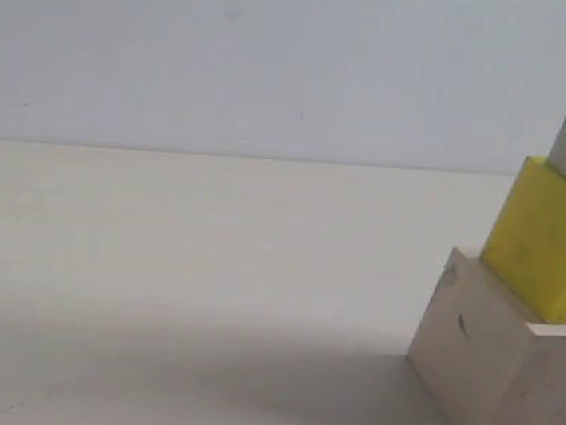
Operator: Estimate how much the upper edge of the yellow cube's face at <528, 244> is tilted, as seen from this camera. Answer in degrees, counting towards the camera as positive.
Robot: -3
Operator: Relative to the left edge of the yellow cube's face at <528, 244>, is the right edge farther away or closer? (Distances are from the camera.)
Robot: closer
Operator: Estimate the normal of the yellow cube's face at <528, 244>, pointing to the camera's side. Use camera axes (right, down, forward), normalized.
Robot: [-0.92, -0.04, -0.39]
